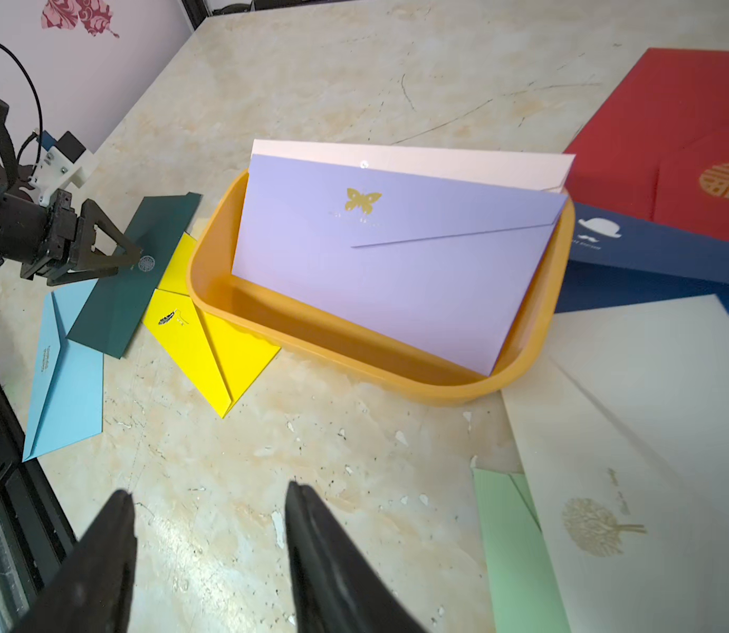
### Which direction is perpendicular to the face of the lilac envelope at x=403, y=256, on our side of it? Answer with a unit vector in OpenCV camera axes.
(-0.31, 0.19, -0.93)

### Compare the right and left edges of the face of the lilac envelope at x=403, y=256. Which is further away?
left

